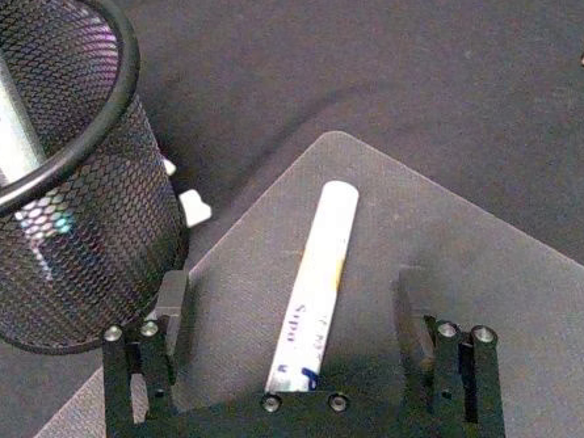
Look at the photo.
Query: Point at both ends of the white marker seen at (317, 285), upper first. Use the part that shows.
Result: (346, 182) and (286, 398)
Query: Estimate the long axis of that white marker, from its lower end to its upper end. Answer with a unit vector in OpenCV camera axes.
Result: [0.28, -0.81, 0.51]
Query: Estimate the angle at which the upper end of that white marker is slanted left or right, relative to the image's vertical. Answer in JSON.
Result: {"direction": "right", "degrees": 16}
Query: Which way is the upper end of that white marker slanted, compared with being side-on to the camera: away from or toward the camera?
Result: away
